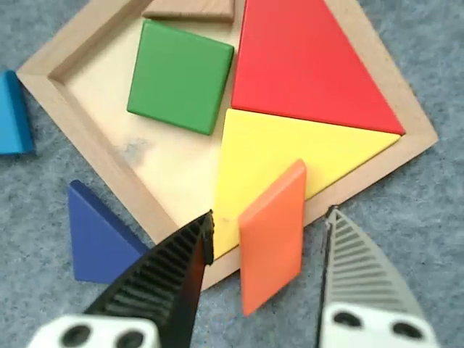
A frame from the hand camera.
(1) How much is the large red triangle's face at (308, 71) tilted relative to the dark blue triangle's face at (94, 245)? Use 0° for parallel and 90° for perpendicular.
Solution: 1 deg
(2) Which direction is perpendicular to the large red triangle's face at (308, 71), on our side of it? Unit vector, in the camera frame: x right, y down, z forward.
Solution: (-0.06, 0.24, -0.97)
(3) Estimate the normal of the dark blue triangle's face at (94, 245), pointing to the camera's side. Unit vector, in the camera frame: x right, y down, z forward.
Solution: (-0.07, 0.22, -0.97)
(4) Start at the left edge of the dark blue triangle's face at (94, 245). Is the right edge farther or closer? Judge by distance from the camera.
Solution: closer
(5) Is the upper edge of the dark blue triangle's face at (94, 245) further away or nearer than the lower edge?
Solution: nearer
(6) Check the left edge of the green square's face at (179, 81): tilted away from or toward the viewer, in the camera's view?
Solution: away from the viewer
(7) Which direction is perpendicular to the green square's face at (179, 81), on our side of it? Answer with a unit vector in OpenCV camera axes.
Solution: (-0.09, 0.22, -0.97)
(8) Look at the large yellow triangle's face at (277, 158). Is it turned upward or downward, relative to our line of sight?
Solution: downward
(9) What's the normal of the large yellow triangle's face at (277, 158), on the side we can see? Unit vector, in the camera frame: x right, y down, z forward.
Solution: (-0.08, 0.23, -0.97)
